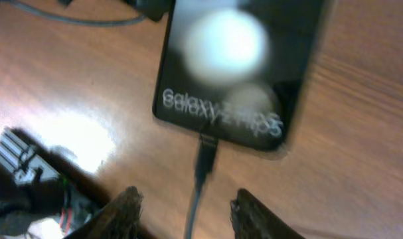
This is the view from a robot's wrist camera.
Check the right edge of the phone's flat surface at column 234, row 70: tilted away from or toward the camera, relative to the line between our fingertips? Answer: toward
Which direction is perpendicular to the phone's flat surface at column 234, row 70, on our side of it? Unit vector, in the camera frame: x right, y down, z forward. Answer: x=-0.27, y=0.03, z=-0.96
